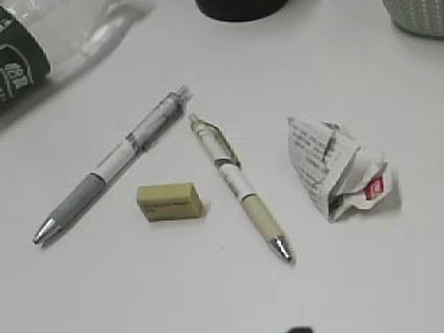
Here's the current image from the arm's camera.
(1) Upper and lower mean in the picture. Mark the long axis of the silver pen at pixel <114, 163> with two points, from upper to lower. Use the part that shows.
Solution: <189, 89> and <35, 243>
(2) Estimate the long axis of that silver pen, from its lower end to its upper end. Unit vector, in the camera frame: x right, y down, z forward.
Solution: (0.57, -0.69, 0.45)
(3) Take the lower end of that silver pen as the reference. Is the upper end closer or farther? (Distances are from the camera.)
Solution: Farther
